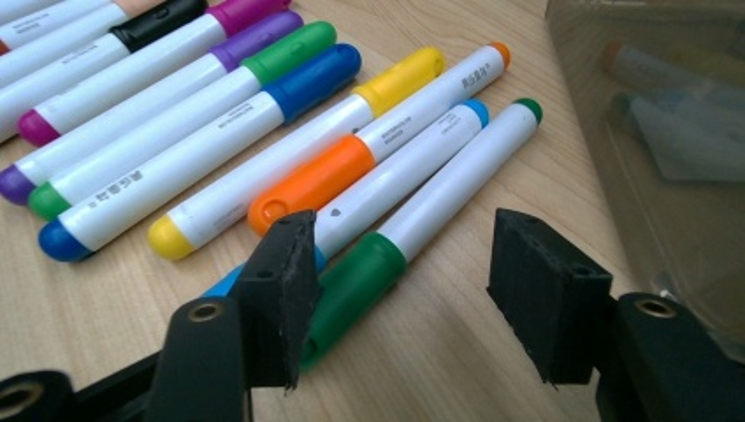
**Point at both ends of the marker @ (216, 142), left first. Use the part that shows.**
(46, 252) and (357, 51)

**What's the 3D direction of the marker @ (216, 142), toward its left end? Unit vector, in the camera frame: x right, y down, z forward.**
x=-0.68, y=0.62, z=-0.39

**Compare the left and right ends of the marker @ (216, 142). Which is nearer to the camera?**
The left end

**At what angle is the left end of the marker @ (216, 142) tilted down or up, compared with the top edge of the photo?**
33° down

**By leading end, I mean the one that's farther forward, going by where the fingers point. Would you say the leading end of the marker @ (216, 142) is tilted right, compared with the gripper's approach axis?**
Yes

